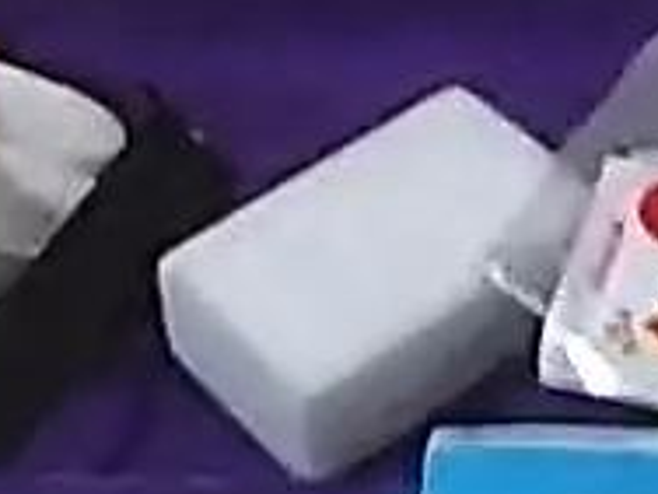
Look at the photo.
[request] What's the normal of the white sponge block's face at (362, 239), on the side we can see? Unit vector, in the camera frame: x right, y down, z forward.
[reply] (-0.10, -0.68, -0.72)
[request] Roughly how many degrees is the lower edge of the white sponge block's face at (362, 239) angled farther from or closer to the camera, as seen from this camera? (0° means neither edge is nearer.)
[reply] closer by 43 degrees
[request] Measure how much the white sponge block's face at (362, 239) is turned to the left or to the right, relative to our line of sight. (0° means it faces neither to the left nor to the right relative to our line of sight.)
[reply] left by 7 degrees
